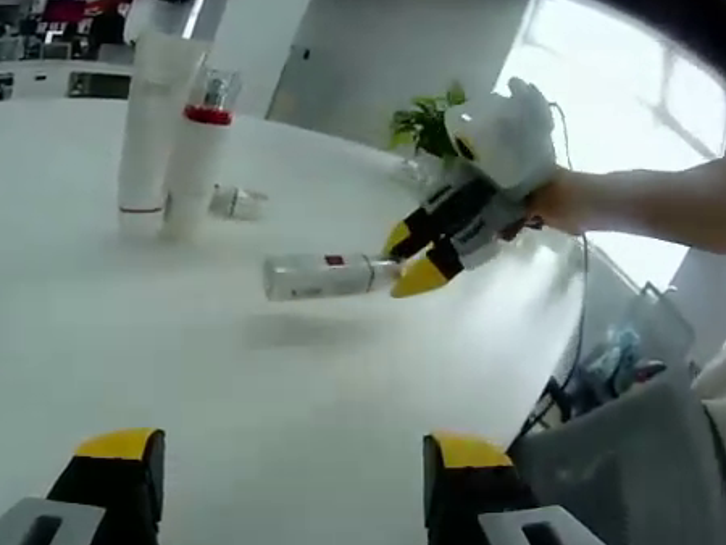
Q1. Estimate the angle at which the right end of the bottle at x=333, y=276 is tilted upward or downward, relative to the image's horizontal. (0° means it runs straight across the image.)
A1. up by 4°

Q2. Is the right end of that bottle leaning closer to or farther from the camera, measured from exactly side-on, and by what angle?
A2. farther by 26°

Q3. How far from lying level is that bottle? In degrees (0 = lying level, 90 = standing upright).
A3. 10°

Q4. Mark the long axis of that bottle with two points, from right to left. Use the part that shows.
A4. x=401, y=271 and x=264, y=280

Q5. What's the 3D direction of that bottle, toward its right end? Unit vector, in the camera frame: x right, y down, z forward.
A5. x=0.86, y=-0.06, z=0.50

